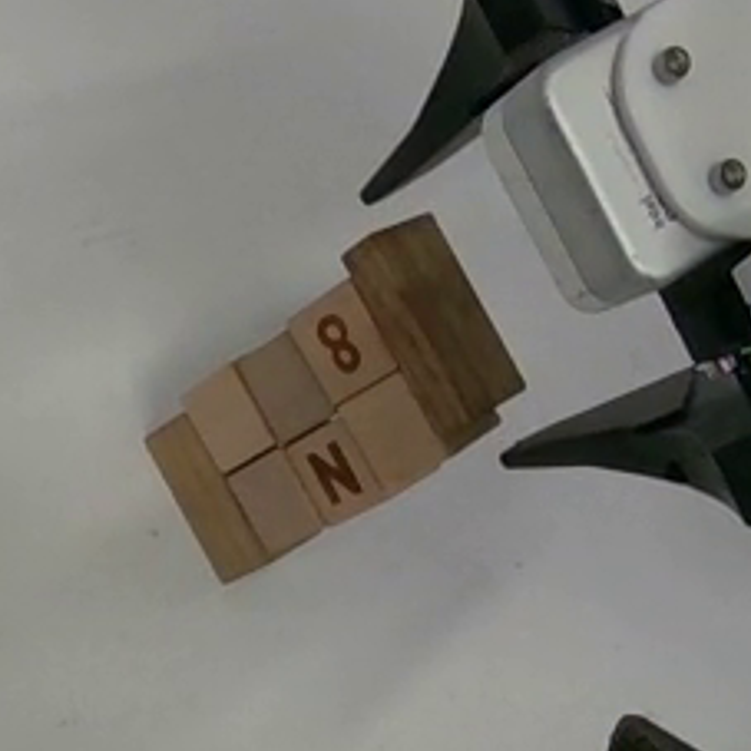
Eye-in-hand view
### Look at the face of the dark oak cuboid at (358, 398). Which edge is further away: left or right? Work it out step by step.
Normal (right, down, forward): x=-0.57, y=0.32, z=-0.76
Result: Left

